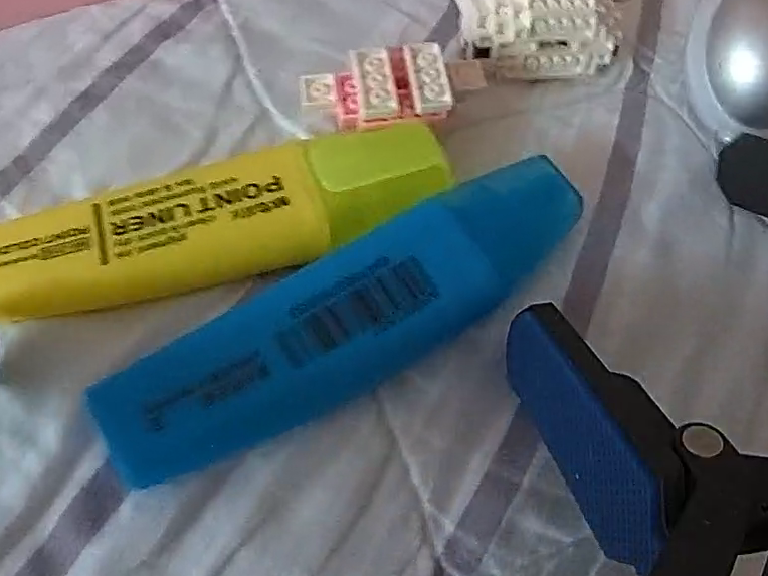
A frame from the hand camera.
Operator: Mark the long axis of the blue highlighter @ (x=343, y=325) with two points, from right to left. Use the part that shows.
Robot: (x=567, y=176) and (x=105, y=449)
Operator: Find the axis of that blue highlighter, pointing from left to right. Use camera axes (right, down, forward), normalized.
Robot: [0.81, -0.49, 0.31]
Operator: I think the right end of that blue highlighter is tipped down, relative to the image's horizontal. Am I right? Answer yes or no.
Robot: No
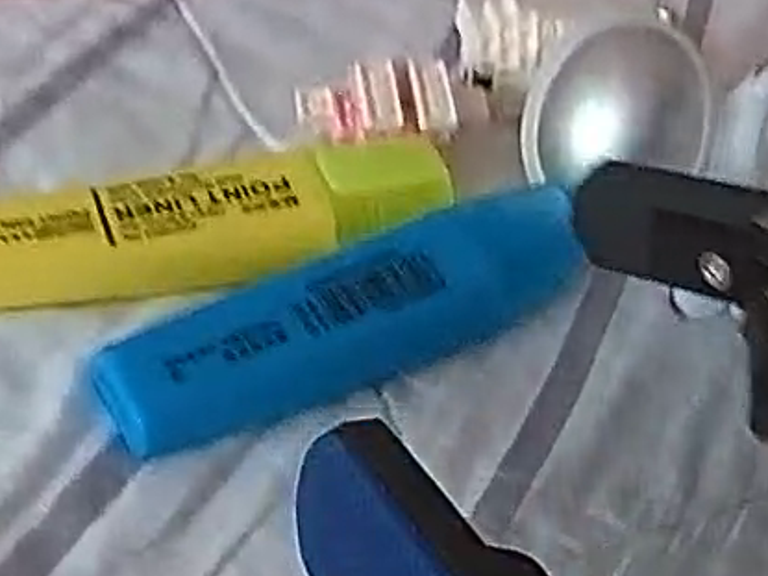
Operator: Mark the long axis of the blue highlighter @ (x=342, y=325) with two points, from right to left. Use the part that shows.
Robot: (x=577, y=221) and (x=100, y=416)
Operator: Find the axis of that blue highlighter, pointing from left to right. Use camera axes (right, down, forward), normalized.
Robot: [0.81, -0.30, 0.51]
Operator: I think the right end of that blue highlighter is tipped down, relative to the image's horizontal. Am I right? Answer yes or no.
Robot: No
